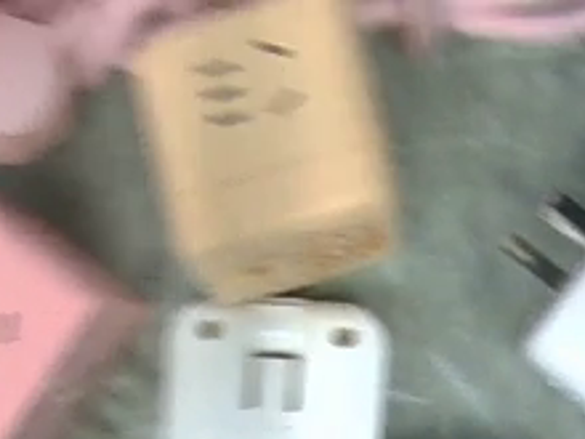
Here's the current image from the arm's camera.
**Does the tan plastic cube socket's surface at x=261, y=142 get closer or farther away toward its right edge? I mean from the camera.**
closer

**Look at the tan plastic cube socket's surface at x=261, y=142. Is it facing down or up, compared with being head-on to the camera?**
up

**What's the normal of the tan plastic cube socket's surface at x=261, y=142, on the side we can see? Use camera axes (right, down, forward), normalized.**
[-0.15, -0.26, -0.96]

